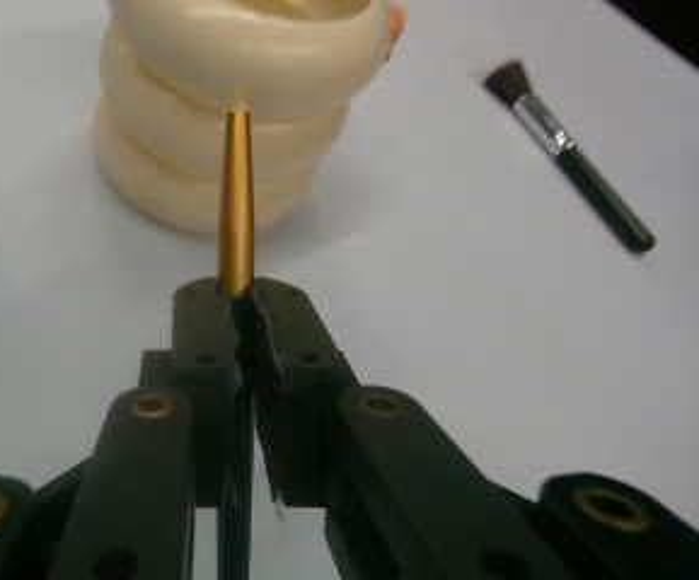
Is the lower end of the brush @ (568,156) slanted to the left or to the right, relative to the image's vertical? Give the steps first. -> Ends: lower (645,250); upper (496,69)
Result: Right
